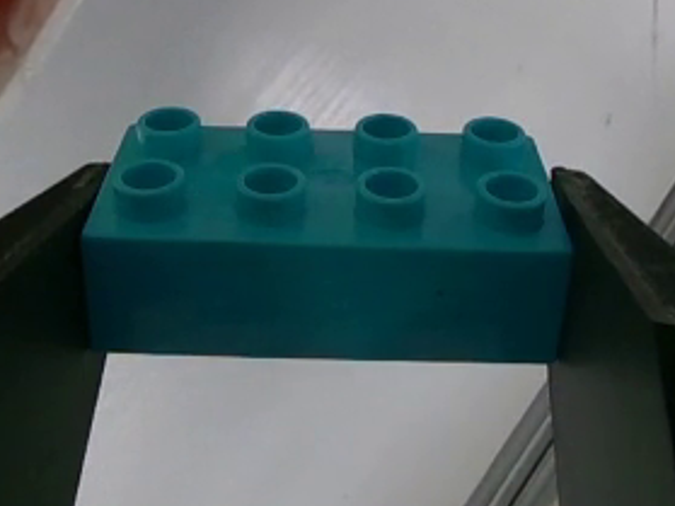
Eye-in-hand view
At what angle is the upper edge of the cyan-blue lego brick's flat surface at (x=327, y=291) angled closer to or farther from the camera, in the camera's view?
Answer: 35 degrees closer to the camera
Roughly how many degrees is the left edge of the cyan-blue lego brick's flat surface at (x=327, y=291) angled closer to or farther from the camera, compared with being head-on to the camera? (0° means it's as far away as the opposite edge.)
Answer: 1 degree farther from the camera
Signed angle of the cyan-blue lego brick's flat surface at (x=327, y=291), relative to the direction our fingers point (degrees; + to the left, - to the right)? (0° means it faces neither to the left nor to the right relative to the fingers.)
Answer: -1
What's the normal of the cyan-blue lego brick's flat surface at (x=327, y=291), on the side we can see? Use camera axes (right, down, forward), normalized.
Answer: [-0.01, 0.54, -0.84]
